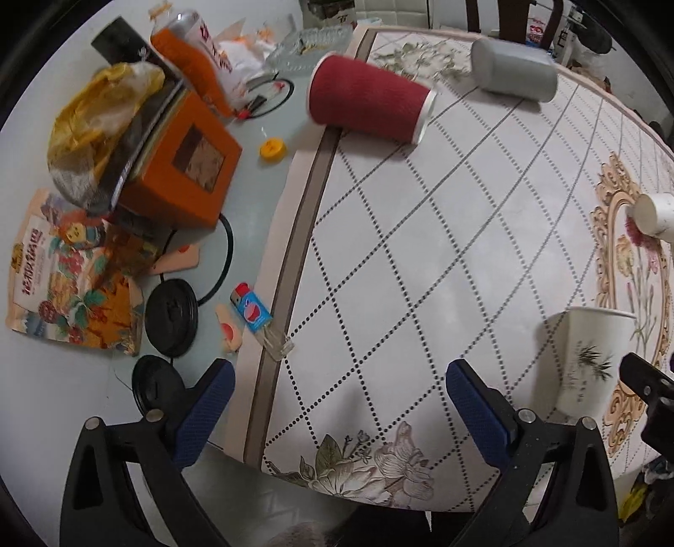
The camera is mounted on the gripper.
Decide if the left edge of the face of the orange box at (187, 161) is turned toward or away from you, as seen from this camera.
Toward me

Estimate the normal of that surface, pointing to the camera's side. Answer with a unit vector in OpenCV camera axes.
x=0.96, y=0.12, z=-0.25

